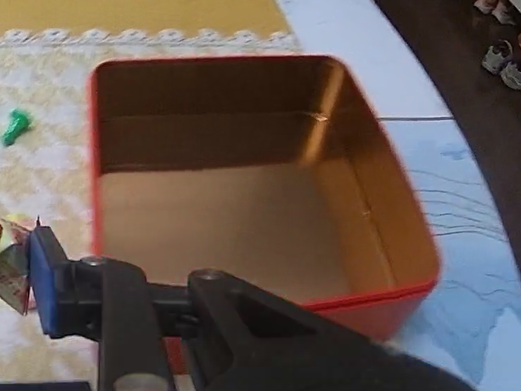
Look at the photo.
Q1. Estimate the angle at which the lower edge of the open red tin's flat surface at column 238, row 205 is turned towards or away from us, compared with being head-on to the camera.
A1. towards by 36 degrees

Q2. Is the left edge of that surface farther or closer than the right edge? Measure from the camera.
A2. closer

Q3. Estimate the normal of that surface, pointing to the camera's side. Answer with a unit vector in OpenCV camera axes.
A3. (0.21, -0.60, -0.77)

